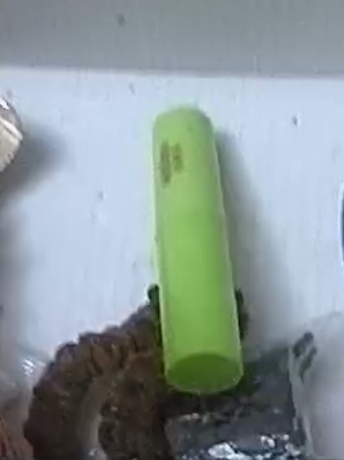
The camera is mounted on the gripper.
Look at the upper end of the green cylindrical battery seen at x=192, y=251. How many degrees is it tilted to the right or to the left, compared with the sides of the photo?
to the left by 5 deg
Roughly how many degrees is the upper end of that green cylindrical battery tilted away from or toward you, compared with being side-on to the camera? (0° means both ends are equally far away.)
away from me by 40 deg
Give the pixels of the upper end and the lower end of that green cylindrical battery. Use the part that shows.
x=178, y=107 and x=206, y=394
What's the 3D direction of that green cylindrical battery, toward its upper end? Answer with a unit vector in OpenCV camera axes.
(-0.06, -0.76, 0.64)
